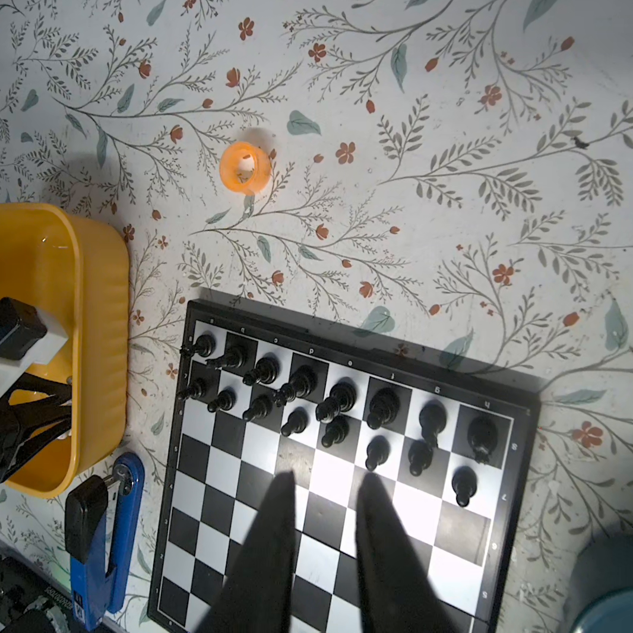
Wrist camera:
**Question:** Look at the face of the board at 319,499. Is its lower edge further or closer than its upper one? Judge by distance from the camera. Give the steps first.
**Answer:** Normal (right, down, forward): (-0.41, 0.11, -0.91)
Result: Further

